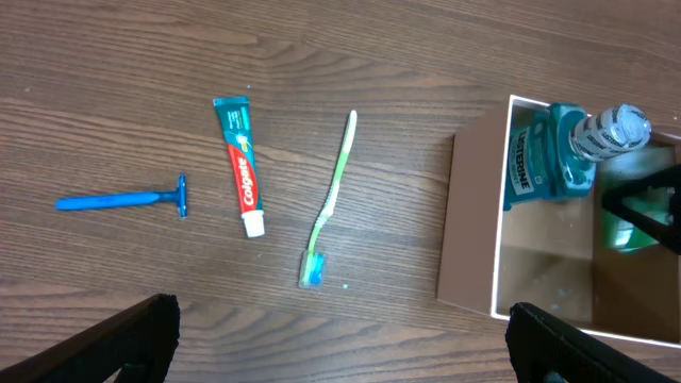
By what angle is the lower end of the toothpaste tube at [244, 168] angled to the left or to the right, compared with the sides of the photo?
to the right by 10 degrees
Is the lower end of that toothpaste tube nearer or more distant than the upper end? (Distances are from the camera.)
nearer
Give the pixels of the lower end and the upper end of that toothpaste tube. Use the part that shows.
[256, 236] and [231, 97]
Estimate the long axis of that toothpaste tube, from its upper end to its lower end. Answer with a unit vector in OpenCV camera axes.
x=0.23, y=0.95, z=-0.22
